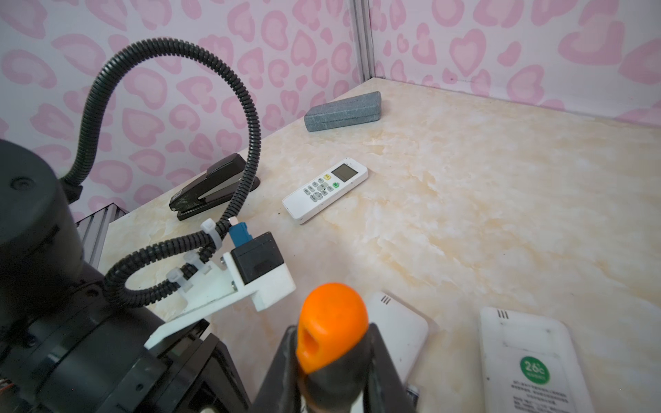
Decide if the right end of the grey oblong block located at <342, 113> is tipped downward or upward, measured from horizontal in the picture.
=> Up
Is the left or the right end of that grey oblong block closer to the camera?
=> Right
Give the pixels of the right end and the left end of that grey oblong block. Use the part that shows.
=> <381, 105> and <304, 121>
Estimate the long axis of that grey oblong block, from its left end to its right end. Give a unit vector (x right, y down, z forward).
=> [0.96, -0.09, -0.26]
